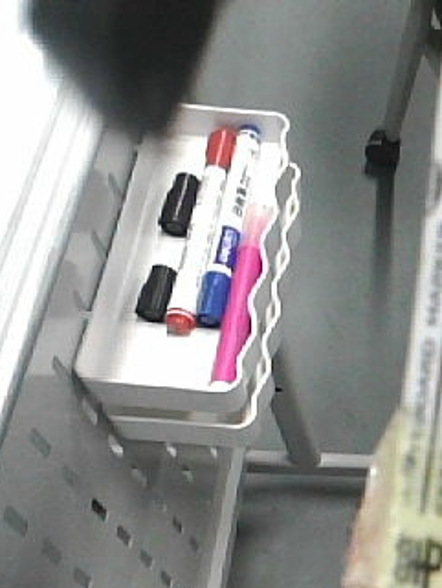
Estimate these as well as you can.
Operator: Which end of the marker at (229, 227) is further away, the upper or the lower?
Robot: upper
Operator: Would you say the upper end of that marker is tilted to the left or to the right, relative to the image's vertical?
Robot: right
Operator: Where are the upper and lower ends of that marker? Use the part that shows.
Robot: (251, 125) and (207, 326)
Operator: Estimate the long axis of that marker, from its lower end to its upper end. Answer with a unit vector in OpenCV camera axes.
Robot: (0.18, -0.79, 0.58)
